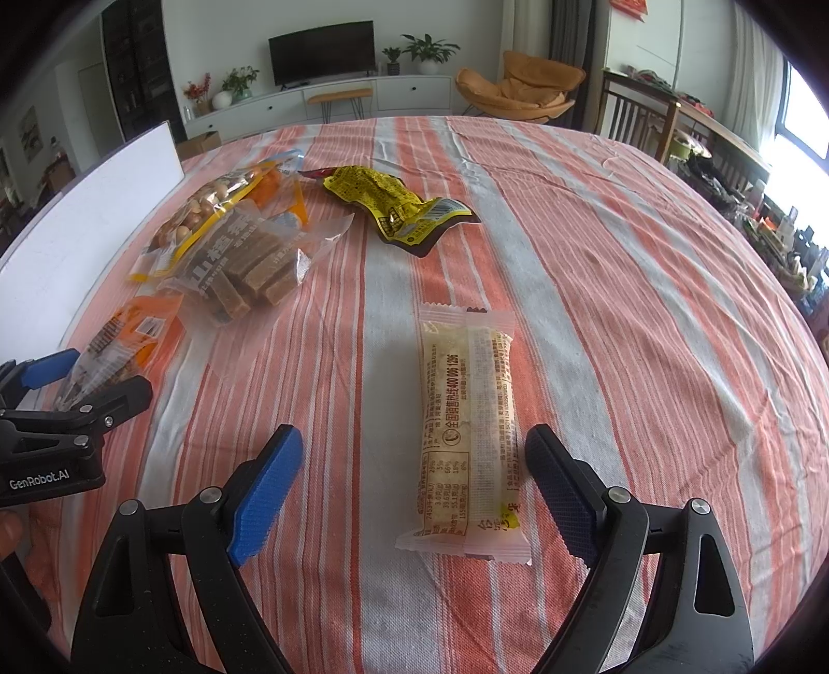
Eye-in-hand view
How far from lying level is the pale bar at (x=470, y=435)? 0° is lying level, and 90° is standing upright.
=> 2°
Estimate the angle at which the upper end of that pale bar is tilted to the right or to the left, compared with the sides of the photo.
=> 0°
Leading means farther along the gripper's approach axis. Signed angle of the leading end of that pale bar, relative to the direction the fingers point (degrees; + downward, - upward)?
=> -39
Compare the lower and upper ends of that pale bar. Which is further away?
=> upper
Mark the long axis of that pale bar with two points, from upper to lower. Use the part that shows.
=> (x=465, y=300) and (x=467, y=569)
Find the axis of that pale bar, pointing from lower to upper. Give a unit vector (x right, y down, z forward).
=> x=0.06, y=-0.80, z=0.60
